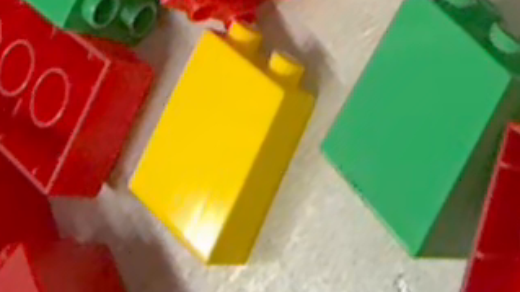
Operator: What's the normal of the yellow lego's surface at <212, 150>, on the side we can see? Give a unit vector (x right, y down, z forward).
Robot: x=-0.54, y=-0.08, z=-0.84
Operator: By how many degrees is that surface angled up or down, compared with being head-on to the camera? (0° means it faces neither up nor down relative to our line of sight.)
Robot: Up by 6 degrees.
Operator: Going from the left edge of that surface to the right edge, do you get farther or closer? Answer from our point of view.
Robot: Closer.
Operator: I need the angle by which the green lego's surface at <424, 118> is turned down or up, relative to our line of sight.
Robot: Up by 6 degrees.
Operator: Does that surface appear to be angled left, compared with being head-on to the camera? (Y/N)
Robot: Y
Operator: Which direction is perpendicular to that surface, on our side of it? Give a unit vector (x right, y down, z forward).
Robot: x=-0.56, y=-0.10, z=-0.82
